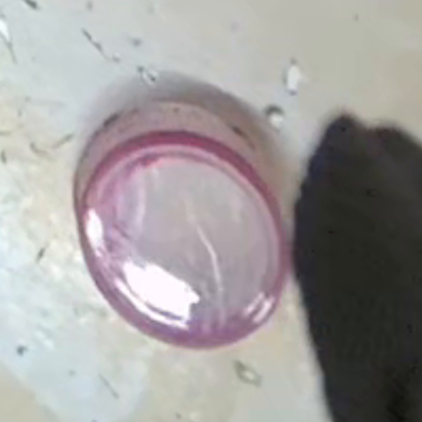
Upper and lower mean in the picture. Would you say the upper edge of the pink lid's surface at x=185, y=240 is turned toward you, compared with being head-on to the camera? yes
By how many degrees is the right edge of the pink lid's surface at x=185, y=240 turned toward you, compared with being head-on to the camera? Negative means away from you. -6
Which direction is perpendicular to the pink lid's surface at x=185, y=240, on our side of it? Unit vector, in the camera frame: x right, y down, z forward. [0.11, 0.41, -0.91]
